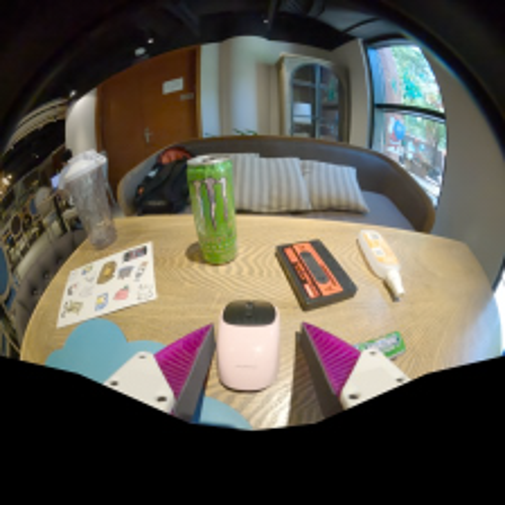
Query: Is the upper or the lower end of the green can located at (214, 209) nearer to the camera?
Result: the upper end
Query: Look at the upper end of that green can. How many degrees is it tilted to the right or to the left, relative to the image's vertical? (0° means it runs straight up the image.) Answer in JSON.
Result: {"direction": "left", "degrees": 7}
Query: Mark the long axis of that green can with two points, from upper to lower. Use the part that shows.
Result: (208, 155) and (221, 263)
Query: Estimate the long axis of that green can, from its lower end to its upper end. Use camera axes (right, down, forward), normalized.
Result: (-0.02, -0.81, -0.59)
